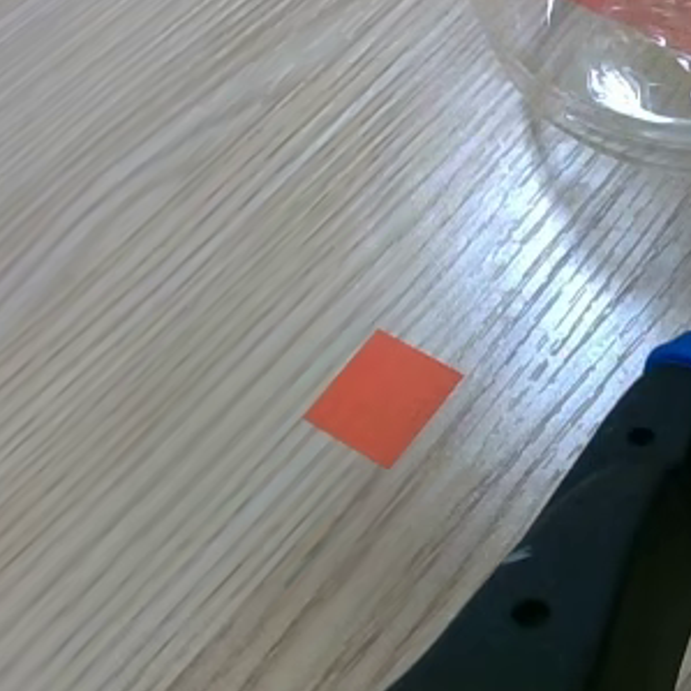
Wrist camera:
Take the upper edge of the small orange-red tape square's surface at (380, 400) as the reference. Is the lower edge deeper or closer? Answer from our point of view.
Closer
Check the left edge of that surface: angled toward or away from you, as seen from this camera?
Away
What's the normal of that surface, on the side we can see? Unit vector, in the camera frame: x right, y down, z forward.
(-0.41, -0.43, -0.80)
